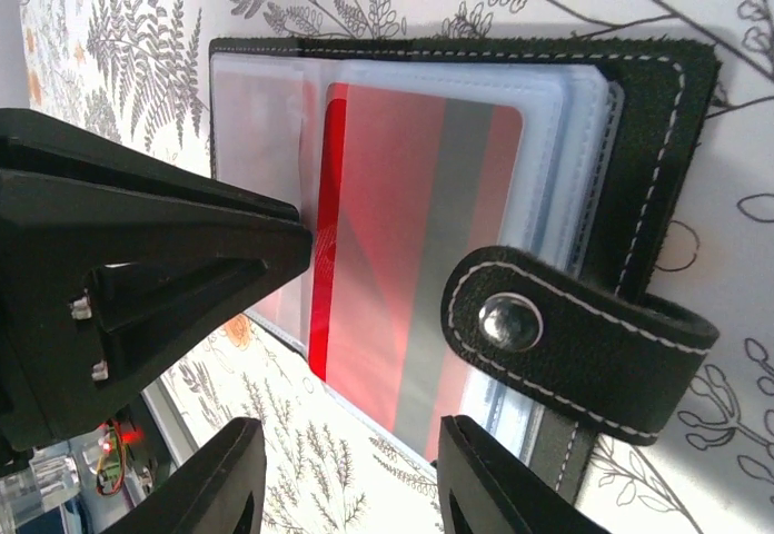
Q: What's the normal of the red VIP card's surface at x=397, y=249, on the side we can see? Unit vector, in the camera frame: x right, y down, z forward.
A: [-0.67, 0.19, -0.72]
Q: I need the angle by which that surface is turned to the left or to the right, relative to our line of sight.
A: 41 deg left
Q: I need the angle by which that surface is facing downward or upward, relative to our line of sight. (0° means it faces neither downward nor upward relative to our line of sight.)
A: 12 deg down
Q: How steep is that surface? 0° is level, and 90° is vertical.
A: 2 deg
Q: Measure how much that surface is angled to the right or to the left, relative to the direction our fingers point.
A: 45 deg left
